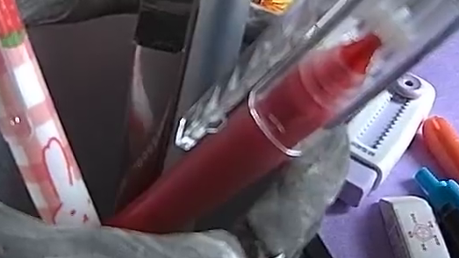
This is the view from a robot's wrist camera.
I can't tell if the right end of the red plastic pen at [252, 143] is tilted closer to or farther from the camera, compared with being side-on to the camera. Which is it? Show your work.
Ends: right [377, 37]; left [122, 243]
Axis, left to right (right, down, forward): x=0.61, y=-0.53, z=-0.59
Result: closer to the camera
